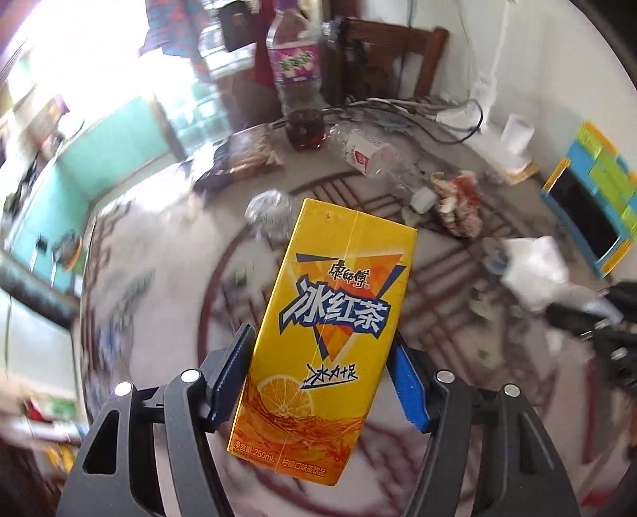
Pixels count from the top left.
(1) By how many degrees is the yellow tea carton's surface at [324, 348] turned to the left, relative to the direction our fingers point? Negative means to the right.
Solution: 3
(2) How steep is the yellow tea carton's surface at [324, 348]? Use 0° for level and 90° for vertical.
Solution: 16 degrees
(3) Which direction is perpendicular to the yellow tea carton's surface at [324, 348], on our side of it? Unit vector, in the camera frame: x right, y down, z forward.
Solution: [-0.04, -0.26, -0.96]
